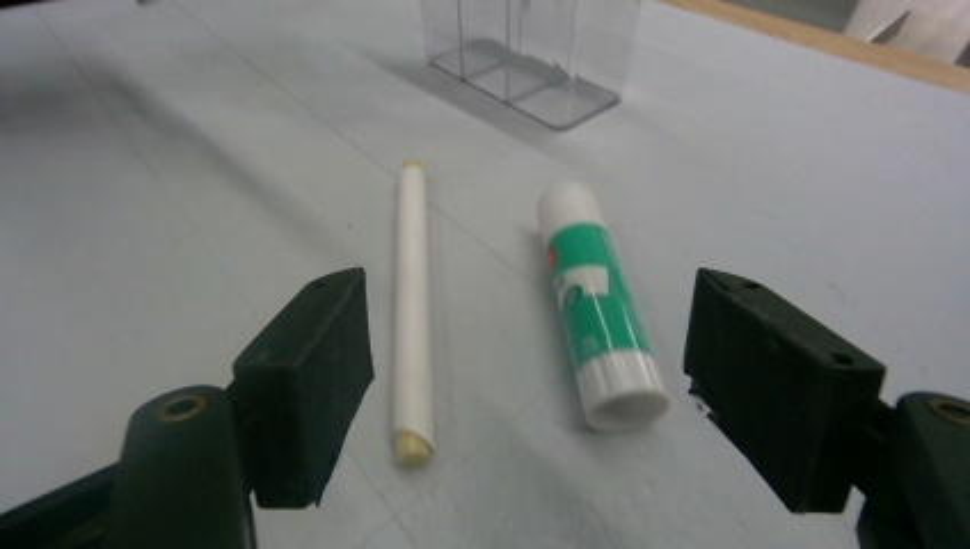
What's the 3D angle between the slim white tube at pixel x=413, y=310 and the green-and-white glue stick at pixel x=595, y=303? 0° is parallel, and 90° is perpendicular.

2°

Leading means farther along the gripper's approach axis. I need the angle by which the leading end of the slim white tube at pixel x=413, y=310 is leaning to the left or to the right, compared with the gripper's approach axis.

7° left

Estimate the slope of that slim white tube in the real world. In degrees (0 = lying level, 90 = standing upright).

0°

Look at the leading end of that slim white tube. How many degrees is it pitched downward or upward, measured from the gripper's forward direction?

30° up

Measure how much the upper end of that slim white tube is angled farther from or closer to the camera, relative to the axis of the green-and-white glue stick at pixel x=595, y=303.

0°

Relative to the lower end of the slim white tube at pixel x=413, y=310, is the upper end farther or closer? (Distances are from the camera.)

farther

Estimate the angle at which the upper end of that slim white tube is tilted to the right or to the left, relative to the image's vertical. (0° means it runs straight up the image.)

0°

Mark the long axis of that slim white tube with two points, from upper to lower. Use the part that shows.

x=412, y=161 and x=414, y=465

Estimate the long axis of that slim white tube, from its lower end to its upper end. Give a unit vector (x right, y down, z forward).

x=-0.10, y=-0.74, z=0.67

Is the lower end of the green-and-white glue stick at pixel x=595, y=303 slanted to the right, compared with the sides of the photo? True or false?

true

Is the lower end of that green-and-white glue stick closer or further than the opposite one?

closer

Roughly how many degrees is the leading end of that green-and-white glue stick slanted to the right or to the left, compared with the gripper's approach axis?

4° left

